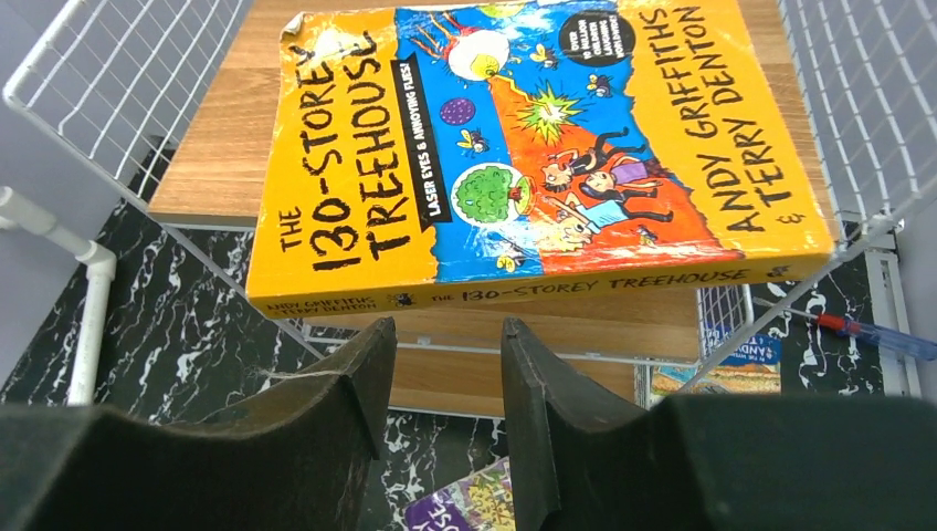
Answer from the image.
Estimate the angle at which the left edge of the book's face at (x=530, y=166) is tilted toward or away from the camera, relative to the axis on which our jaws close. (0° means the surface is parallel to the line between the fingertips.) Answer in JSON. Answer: {"direction": "away", "degrees": 6}
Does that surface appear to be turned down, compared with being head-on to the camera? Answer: No
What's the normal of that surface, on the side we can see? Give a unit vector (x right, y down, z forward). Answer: [-0.09, -0.40, -0.91]
